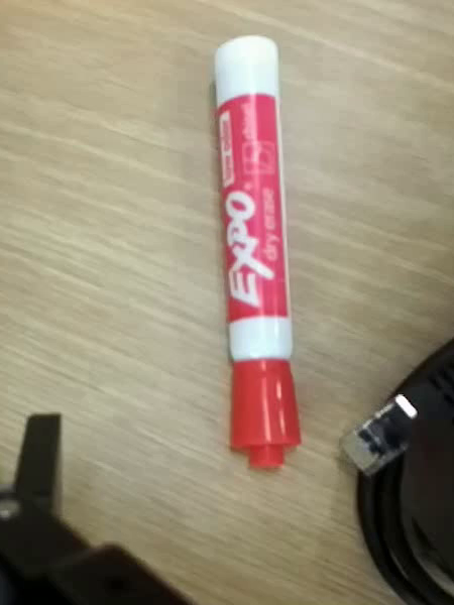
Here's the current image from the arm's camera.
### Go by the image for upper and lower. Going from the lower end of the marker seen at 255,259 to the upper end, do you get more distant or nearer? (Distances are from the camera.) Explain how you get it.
Ends: upper 244,36; lower 265,467
Axis, lower to upper (right, down, forward): (-0.05, -0.98, 0.17)
Result: More distant.

